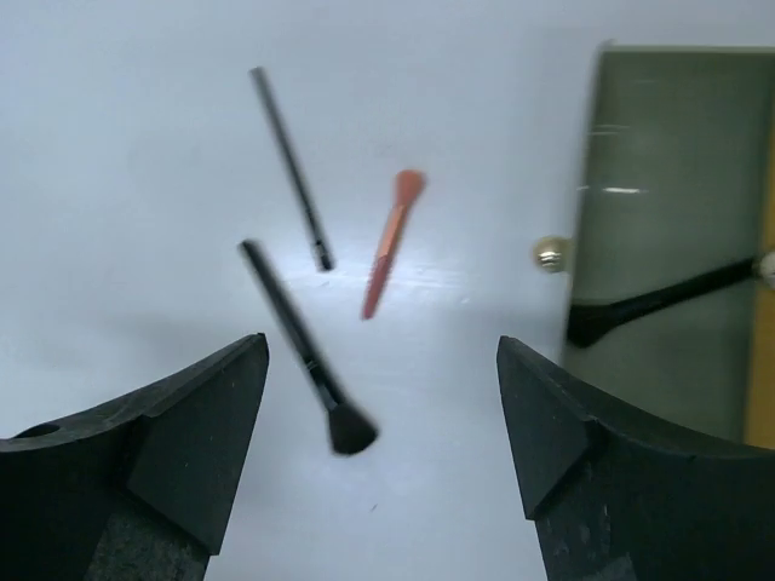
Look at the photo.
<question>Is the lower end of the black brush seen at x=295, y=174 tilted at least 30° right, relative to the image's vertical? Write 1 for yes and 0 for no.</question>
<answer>0</answer>
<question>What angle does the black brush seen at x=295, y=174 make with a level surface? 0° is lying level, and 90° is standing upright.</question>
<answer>0°.</answer>
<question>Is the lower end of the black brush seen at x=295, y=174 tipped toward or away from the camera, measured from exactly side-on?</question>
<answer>Toward the camera.</answer>
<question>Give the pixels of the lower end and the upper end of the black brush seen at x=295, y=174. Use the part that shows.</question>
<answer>x=330, y=270 and x=256, y=68</answer>
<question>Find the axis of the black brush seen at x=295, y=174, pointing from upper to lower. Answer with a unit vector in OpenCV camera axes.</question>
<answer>[0.35, 0.93, -0.08]</answer>
